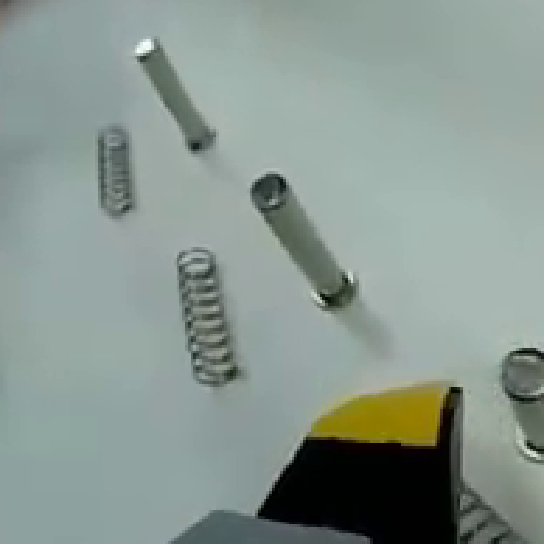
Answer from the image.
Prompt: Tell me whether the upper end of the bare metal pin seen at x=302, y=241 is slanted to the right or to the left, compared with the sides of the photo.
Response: To the left

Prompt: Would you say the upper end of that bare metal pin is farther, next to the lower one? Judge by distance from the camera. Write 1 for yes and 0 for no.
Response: 0

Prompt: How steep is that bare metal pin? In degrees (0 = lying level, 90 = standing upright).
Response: 88 degrees

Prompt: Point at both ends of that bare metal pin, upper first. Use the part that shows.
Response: x=259, y=178 and x=346, y=303

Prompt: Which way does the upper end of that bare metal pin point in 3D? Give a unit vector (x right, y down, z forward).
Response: (-0.42, -0.51, -0.75)

